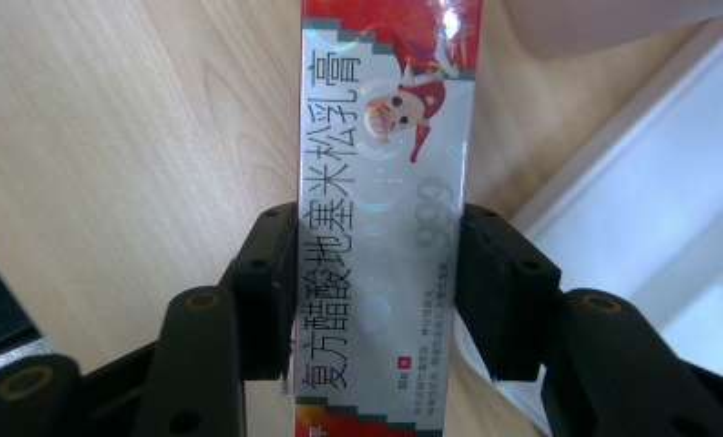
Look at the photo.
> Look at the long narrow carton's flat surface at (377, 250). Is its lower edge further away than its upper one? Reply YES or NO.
YES
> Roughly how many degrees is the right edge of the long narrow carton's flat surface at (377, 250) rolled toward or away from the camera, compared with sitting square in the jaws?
1 degree toward the camera
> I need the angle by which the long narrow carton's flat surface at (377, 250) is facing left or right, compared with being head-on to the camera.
6 degrees right
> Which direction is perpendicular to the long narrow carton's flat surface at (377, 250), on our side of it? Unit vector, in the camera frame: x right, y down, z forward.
(0.06, 0.12, -0.99)
